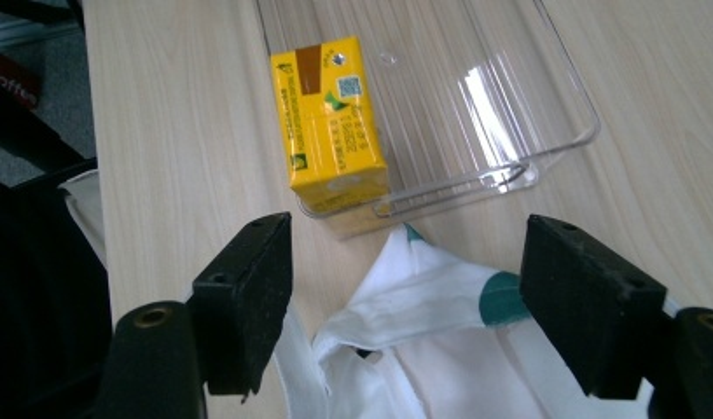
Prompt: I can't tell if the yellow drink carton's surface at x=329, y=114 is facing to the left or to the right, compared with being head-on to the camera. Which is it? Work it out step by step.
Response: Normal (right, down, forward): x=-0.12, y=-0.24, z=-0.96
Result: left

